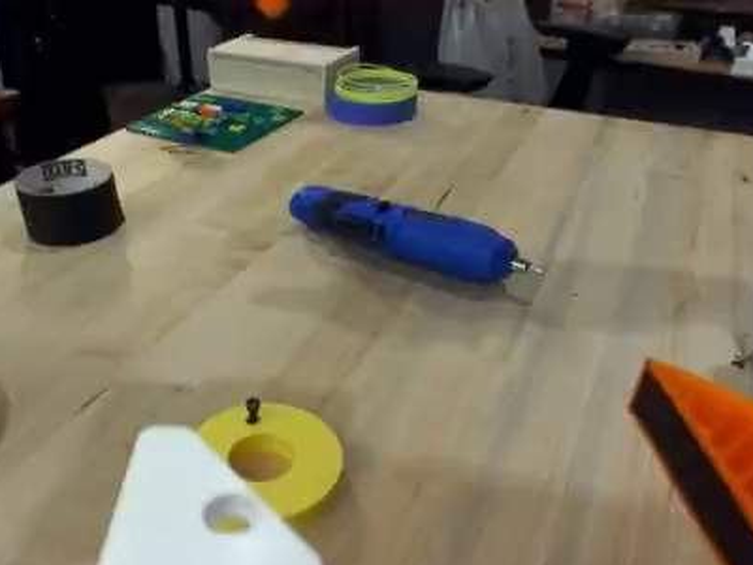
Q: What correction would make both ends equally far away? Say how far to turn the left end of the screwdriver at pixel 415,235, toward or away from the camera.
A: Turn it toward the camera by 26 degrees.
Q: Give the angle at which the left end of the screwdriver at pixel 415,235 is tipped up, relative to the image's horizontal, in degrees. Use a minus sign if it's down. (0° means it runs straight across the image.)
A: 16
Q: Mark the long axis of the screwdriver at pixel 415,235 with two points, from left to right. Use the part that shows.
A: 291,200 and 543,272
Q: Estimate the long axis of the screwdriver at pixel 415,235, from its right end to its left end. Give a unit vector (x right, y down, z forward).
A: (-0.85, -0.29, 0.45)
